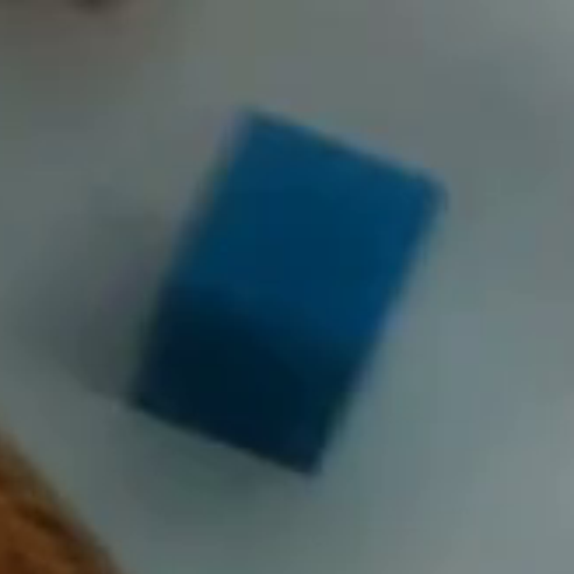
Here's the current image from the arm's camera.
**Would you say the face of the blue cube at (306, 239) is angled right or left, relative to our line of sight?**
right

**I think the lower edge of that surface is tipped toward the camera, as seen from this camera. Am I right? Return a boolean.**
true

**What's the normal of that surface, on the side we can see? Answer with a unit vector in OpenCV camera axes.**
[0.21, -0.62, -0.75]

